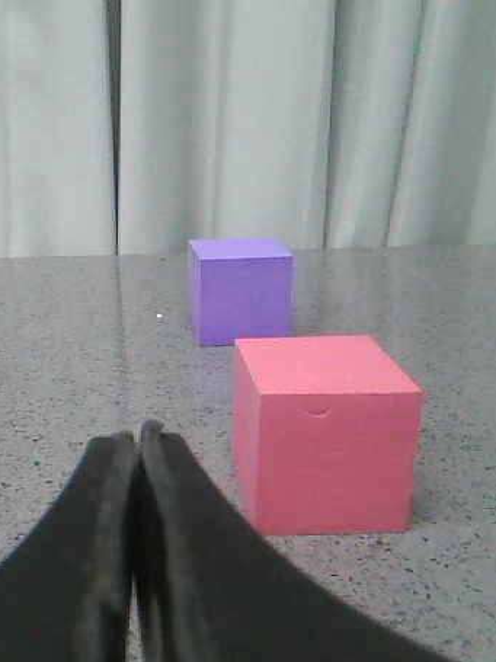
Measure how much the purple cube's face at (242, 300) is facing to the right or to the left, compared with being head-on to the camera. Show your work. Normal (right, down, forward): x=0.20, y=0.34, z=-0.92
Result: right by 12 degrees
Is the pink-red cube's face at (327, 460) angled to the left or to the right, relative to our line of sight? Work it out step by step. Normal (right, down, forward): x=0.14, y=0.35, z=-0.92
Result: right
